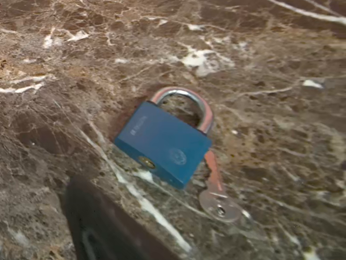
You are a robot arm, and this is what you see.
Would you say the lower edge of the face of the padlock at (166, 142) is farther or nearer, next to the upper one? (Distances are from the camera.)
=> nearer
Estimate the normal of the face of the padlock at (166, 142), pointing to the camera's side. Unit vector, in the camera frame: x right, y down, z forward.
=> (0.30, -0.41, -0.86)
